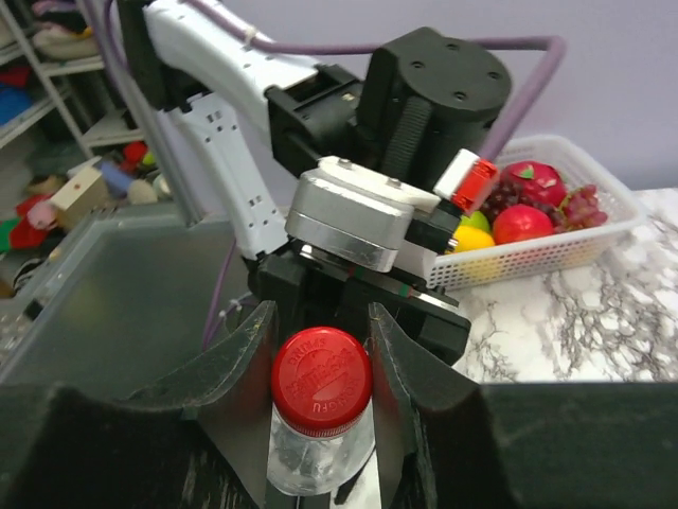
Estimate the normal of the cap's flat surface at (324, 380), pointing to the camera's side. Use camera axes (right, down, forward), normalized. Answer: (0.00, -0.56, -0.83)
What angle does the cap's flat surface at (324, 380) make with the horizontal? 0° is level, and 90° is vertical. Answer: 16 degrees.
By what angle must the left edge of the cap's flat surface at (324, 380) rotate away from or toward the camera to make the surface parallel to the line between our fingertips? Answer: Turn it away from the camera by 1 degree.
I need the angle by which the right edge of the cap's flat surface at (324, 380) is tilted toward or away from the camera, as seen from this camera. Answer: Toward the camera by 2 degrees.
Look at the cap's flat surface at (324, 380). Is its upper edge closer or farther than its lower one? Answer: Farther.
